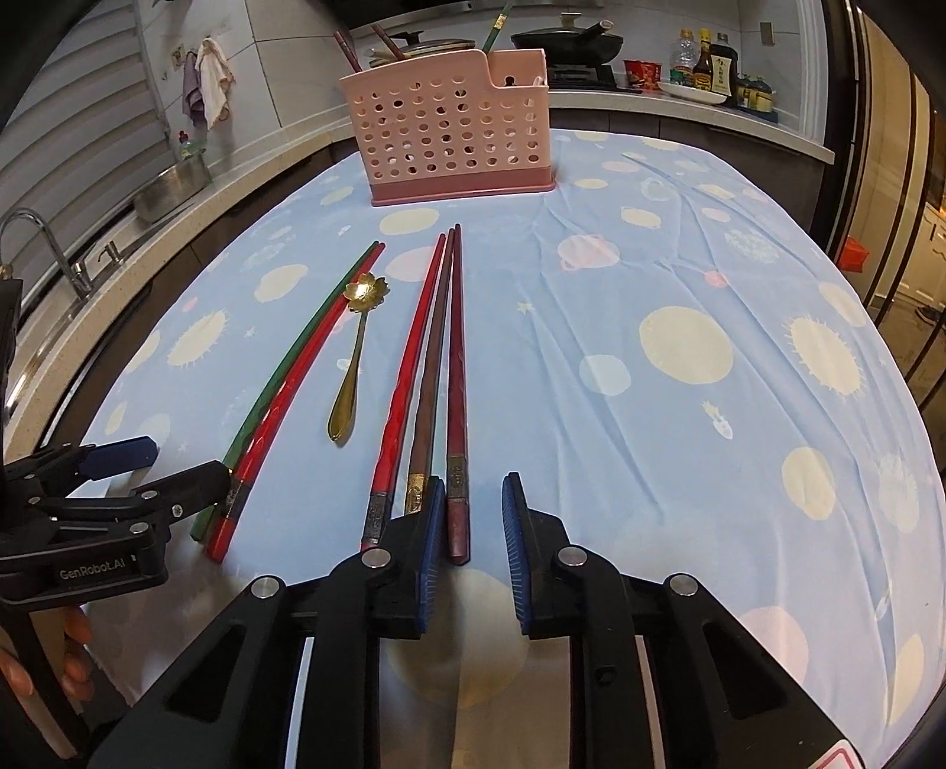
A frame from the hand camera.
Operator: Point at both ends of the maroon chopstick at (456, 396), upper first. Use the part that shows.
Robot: (457, 225) and (458, 566)
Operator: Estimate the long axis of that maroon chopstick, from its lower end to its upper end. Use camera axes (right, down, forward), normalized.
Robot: [-0.03, -0.75, 0.66]
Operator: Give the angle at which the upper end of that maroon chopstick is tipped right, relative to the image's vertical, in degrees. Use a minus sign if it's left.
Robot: 0
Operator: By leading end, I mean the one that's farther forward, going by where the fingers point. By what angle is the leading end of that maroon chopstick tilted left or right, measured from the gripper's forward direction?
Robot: 2 degrees left.
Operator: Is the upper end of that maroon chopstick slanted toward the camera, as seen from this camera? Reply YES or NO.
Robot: NO
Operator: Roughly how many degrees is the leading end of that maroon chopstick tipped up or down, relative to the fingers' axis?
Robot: 36 degrees up.
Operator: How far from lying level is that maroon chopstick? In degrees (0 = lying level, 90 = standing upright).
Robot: 1 degree.
